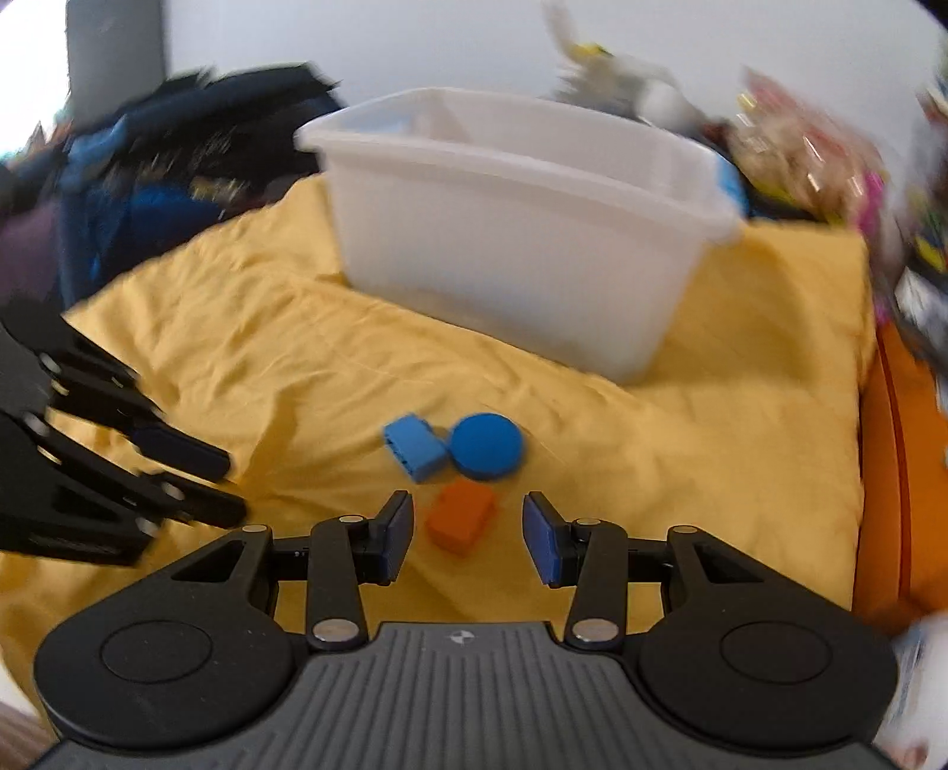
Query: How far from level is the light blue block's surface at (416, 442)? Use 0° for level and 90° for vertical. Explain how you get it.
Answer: Normal (right, down, forward): [0.02, -0.69, -0.73]
Up: [0.05, -0.68, -0.74]
Result: 2 degrees
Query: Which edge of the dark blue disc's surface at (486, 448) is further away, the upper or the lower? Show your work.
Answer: Normal (right, down, forward): [0.04, -0.70, -0.72]
Result: Upper
